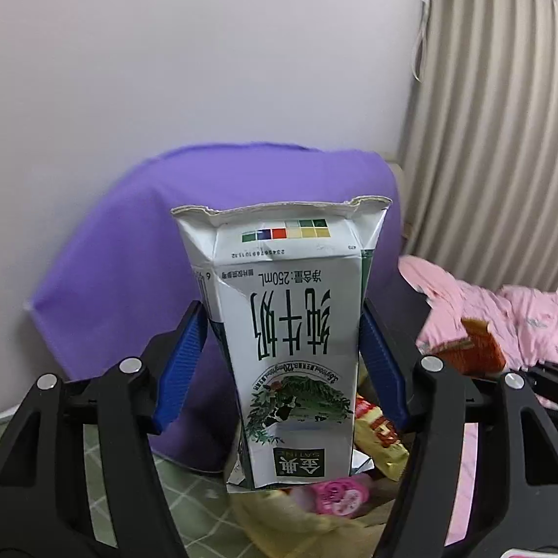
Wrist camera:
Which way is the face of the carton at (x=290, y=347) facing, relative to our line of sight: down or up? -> down
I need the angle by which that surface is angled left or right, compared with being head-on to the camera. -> right by 4 degrees
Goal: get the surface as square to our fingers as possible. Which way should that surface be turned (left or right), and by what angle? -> 0 degrees
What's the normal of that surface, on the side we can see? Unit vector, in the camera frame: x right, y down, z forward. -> x=0.02, y=0.29, z=-0.96
